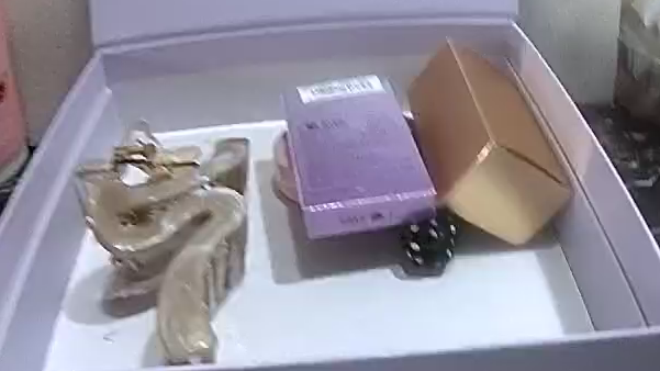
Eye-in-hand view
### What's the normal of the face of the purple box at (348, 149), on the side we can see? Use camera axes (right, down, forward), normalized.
x=-0.06, y=-0.77, z=-0.64

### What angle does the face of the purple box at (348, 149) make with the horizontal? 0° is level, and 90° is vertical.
4°

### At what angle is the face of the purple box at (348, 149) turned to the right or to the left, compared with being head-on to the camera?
4° left

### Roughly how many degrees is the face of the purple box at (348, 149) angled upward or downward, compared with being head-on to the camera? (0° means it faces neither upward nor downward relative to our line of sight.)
53° up

